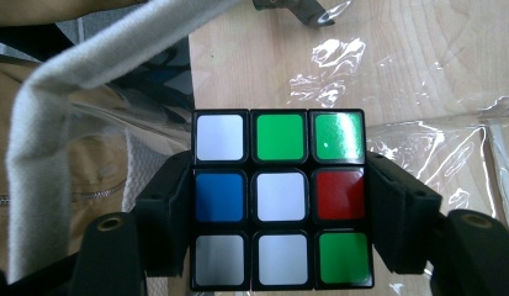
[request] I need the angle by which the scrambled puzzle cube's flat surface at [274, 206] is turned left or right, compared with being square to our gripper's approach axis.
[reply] 1° left.
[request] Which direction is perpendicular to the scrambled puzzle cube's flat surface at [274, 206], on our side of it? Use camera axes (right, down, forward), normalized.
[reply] (0.01, -0.15, -0.99)
